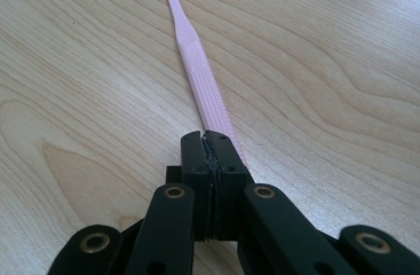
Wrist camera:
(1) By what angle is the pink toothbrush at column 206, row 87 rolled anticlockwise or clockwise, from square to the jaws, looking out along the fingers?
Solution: anticlockwise by 22°
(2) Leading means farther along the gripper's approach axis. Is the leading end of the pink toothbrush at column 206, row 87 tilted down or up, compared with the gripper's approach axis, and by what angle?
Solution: up by 47°
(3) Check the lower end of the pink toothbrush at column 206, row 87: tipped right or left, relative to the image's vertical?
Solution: right
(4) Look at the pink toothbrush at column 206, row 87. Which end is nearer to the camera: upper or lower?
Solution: lower
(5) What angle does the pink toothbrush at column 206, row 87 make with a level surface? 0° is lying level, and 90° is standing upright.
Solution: 1°
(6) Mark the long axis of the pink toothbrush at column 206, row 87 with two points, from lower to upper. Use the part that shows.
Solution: column 239, row 166 and column 170, row 0
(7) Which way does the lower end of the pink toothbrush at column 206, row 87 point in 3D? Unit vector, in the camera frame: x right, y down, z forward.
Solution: x=0.33, y=0.87, z=-0.37
